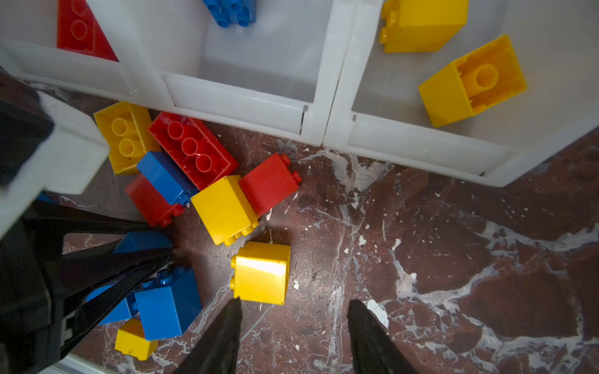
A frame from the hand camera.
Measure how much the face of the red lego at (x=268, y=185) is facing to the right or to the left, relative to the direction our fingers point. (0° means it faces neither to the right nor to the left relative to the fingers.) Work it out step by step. Normal (right, down, forward): [-0.05, 0.08, -1.00]
Fingers: [-0.04, -0.45, 0.89]
Result: 6 deg to the left
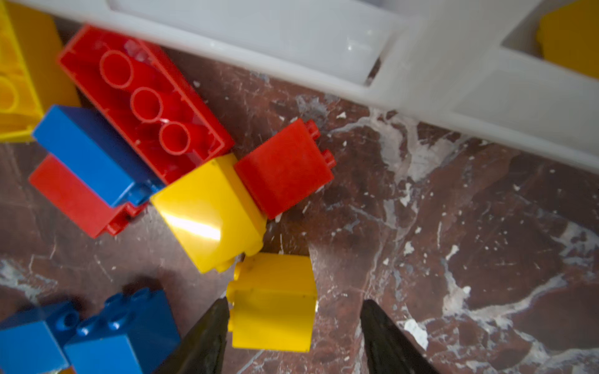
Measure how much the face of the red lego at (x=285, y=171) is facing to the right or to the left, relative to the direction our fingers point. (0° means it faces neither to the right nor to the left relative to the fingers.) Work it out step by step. Normal (right, down, forward): [0.05, 0.23, -0.97]
Fingers: [-0.04, -0.45, 0.89]
Result: 1 deg to the right
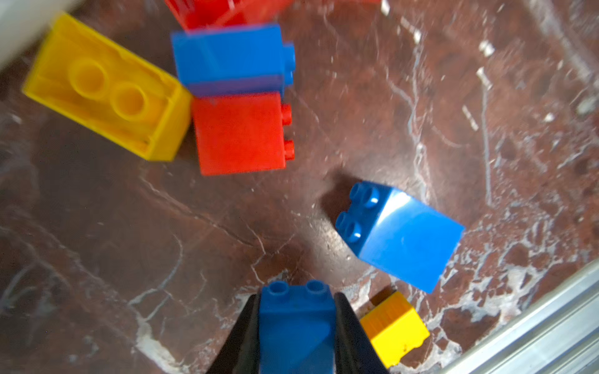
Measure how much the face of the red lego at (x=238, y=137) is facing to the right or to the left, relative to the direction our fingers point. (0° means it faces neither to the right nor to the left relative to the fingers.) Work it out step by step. Normal (right, down, forward): [0.10, 0.15, -0.98]
Fingers: [-0.02, -0.45, 0.89]
Result: 5 deg to the right
